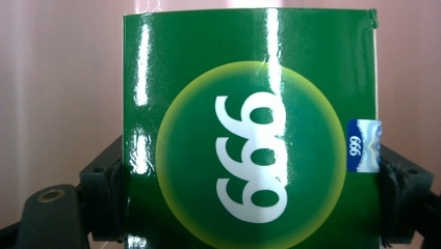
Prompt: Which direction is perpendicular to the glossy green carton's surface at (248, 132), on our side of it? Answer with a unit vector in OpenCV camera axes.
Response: (-0.02, 0.03, -1.00)

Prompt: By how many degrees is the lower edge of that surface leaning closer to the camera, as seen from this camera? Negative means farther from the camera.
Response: -4

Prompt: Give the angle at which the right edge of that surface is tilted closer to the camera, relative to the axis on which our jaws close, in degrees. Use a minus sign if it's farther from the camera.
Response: 1

